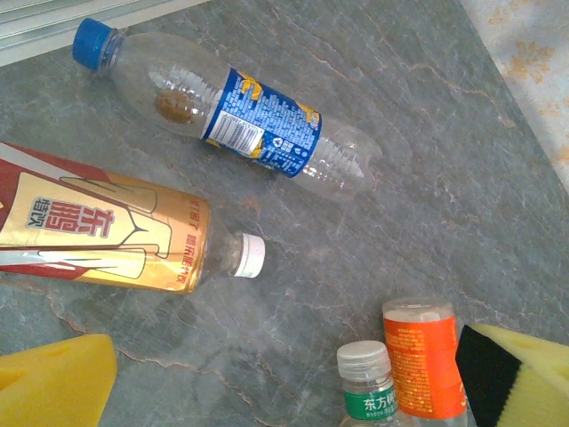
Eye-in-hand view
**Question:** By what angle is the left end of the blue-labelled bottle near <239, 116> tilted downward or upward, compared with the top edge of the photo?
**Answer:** 26 degrees up

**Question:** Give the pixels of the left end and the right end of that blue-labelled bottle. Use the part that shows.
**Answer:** <75, 37> and <375, 182>

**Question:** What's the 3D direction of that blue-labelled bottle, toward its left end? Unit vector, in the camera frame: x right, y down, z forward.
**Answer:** x=-0.89, y=-0.38, z=-0.27

